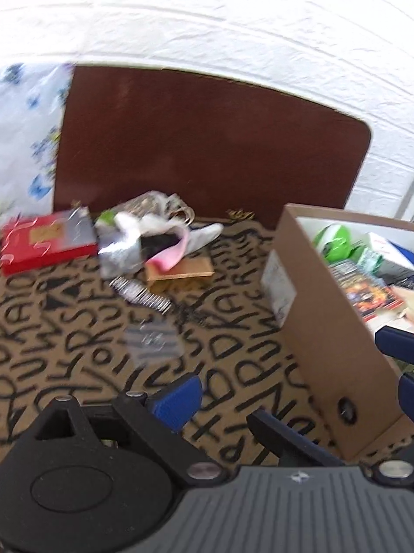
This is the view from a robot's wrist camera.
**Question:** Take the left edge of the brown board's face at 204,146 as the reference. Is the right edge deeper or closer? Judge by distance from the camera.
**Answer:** Deeper.

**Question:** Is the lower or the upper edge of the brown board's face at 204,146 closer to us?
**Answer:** The upper edge.

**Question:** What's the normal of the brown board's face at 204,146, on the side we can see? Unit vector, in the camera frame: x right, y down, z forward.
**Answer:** [0.18, 0.59, -0.79]

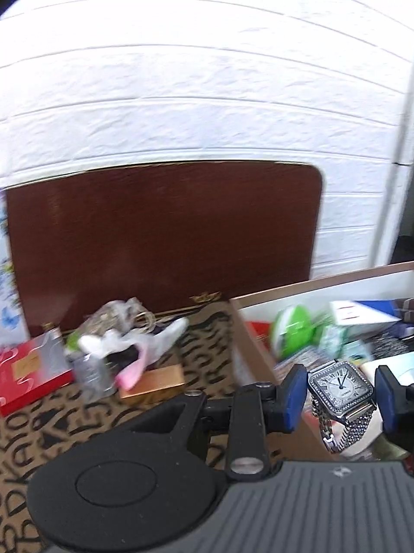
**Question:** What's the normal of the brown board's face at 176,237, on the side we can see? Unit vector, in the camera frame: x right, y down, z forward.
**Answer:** [0.25, 0.44, -0.86]

